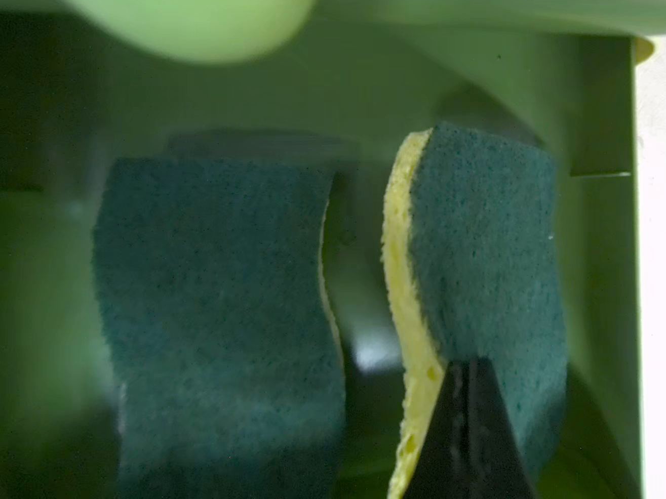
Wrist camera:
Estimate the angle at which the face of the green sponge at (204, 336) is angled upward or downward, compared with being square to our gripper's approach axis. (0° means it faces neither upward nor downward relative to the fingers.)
up by 30°
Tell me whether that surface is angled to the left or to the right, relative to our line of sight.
left
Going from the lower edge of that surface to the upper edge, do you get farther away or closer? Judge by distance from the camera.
closer
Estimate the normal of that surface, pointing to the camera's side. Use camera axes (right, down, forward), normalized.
(-0.17, 0.11, -0.98)
